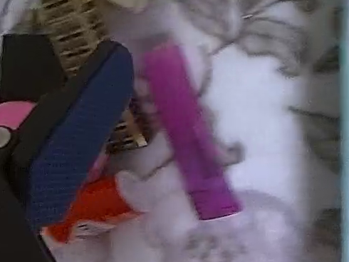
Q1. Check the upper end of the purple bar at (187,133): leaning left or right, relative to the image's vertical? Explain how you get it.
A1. Ends: upper (158,46); lower (220,217)
Result: left

